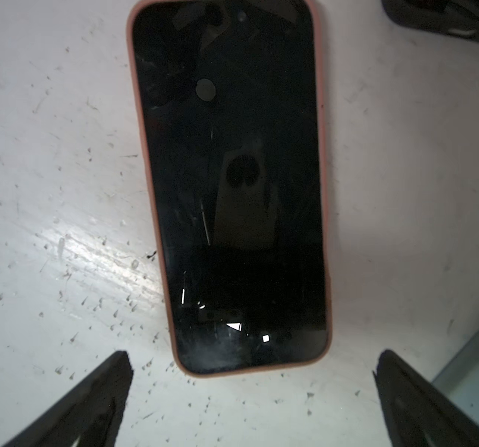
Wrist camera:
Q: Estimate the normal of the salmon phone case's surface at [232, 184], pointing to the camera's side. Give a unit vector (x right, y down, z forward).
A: (0.00, 0.16, -0.99)
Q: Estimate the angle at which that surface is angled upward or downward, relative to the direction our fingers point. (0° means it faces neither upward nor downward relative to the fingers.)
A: up by 18 degrees
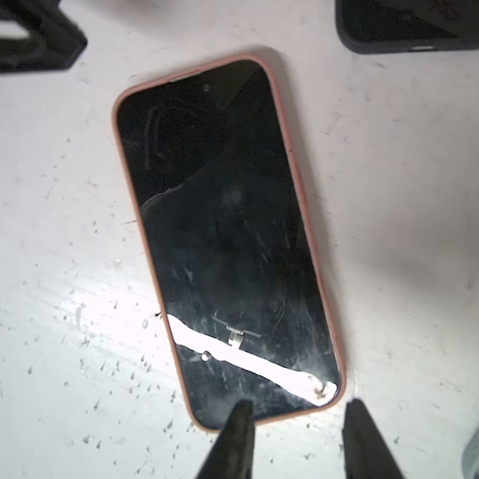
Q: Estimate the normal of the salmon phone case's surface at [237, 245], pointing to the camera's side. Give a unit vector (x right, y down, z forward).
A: (-0.23, 0.14, -0.96)
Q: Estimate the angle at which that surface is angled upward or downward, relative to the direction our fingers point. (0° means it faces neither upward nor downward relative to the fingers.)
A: up by 23 degrees
